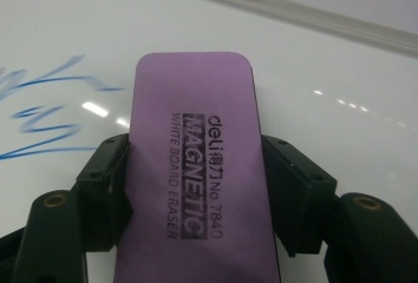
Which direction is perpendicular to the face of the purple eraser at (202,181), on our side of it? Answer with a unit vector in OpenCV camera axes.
x=0.10, y=-0.35, z=-0.93
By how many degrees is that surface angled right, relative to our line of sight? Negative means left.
5
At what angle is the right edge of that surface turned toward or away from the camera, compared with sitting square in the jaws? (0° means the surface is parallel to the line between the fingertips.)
toward the camera by 3 degrees
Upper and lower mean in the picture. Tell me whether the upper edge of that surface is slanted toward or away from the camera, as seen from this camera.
away from the camera
